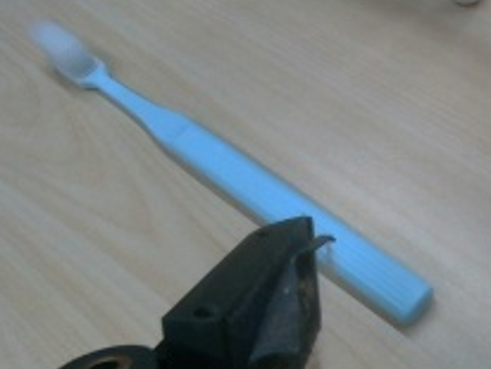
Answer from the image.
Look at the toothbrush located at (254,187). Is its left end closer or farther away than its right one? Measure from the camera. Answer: farther away
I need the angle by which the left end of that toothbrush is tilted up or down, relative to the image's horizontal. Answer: up by 35°
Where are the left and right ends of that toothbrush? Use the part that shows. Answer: (31,30) and (426,308)
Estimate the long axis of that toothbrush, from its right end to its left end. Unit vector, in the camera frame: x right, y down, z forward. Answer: x=-0.61, y=-0.46, z=0.65
